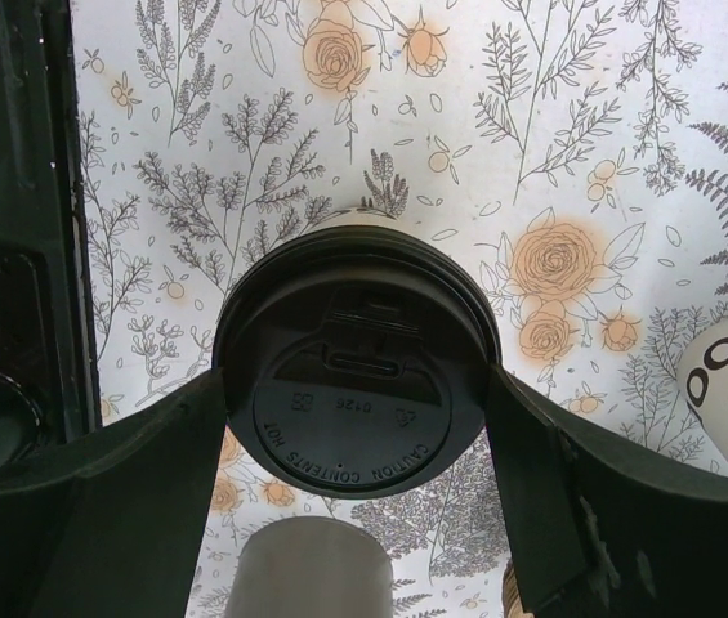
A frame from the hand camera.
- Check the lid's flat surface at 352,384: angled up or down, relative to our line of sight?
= Down
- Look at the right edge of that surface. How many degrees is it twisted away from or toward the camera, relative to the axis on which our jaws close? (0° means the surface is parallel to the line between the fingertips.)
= 1° toward
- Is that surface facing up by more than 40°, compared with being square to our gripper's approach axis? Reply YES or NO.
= NO
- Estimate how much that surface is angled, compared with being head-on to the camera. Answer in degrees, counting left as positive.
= 2
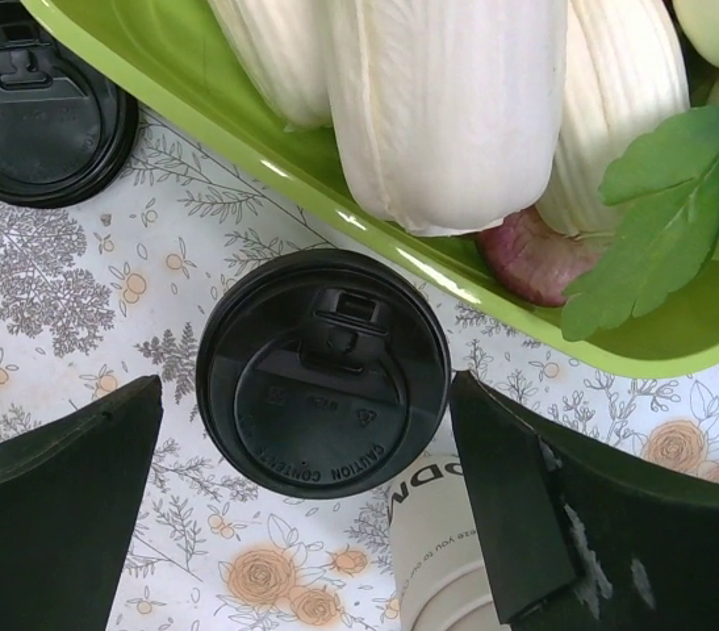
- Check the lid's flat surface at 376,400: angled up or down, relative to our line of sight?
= Down
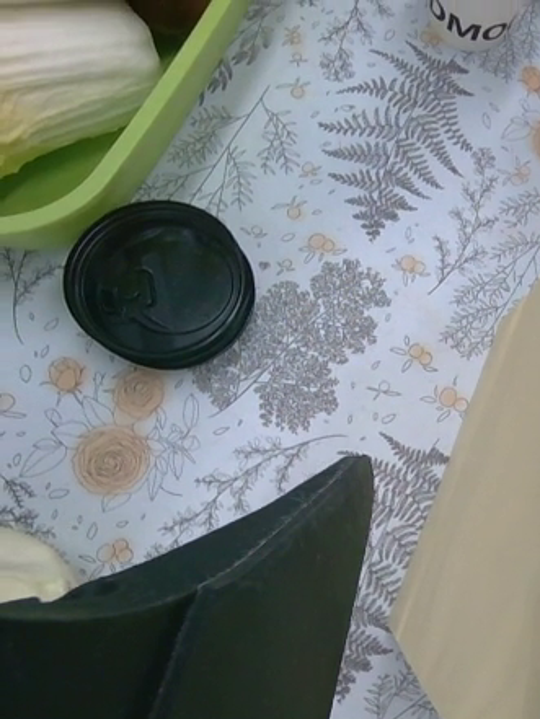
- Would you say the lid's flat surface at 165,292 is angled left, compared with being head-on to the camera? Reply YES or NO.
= YES
